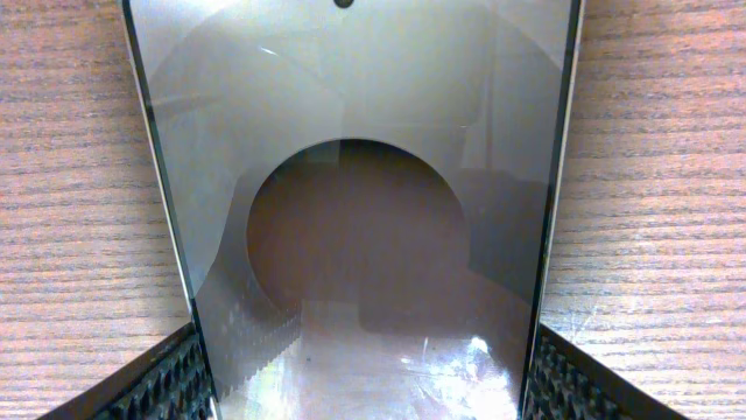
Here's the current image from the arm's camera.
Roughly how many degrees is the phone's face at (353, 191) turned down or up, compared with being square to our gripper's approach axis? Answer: 8 deg up.
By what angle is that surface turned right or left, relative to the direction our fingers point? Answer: 1 deg left.
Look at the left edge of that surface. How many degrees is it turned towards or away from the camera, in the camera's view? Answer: 4 deg away from the camera.
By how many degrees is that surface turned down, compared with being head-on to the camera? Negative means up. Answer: 16
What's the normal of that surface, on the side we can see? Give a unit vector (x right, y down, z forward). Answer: [-0.02, 0.32, -0.95]
